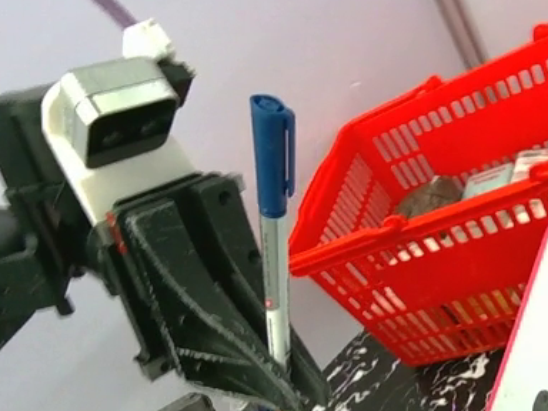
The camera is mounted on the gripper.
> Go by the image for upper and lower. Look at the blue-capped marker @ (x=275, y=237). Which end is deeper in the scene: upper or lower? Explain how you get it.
Ends: lower (x=279, y=369); upper (x=271, y=95)
Axis, upper to lower (right, down, forward): (0.01, 0.84, 0.54)
Result: The lower end.
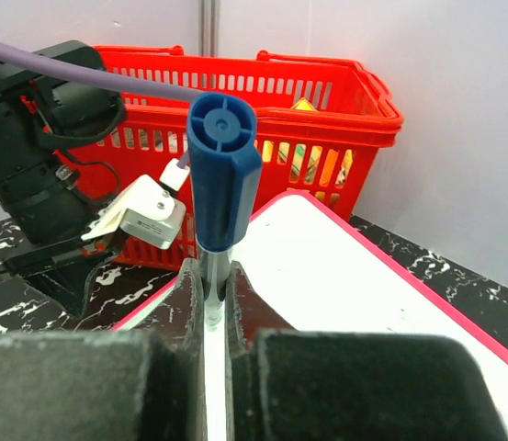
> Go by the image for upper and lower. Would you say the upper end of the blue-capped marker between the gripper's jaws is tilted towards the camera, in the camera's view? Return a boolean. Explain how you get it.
Ends: upper (x=231, y=94); lower (x=209, y=323)
Axis, lower to upper (right, down, forward): (0.13, -0.49, -0.86)
Result: True
